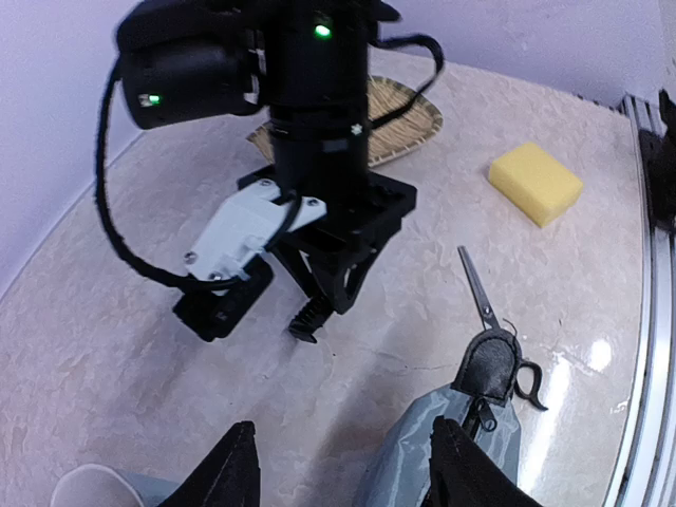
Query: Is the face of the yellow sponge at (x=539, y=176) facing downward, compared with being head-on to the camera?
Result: No
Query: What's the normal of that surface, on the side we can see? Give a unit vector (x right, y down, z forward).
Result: (-0.15, -0.54, -0.83)
